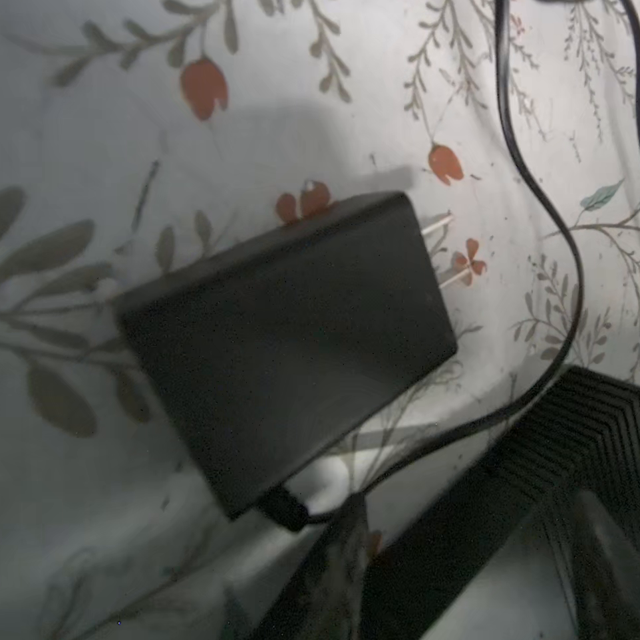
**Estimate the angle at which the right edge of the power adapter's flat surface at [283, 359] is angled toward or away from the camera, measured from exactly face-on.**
Away by 16 deg

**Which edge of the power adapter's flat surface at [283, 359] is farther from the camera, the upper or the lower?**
Lower

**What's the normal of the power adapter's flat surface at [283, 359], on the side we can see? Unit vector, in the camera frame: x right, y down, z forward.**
(0.34, 0.14, -0.93)

